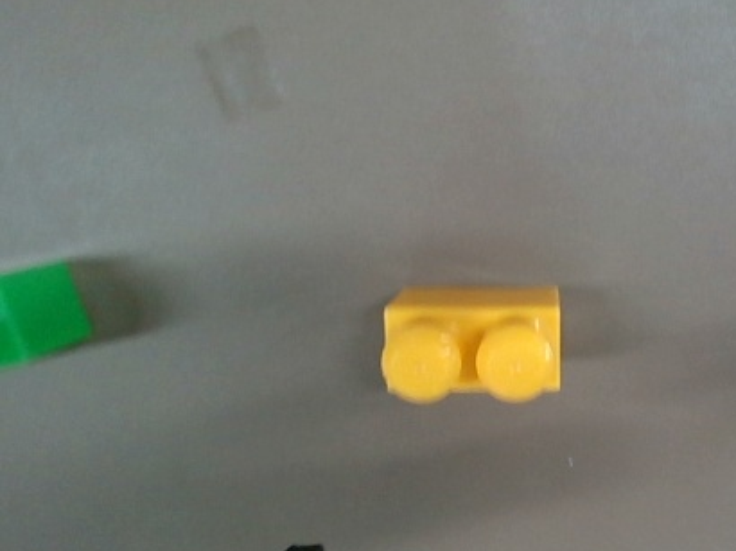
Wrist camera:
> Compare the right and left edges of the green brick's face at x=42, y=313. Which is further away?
right
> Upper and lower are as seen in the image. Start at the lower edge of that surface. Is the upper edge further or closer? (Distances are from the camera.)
further
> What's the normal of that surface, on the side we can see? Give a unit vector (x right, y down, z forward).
x=0.94, y=-0.23, z=-0.24
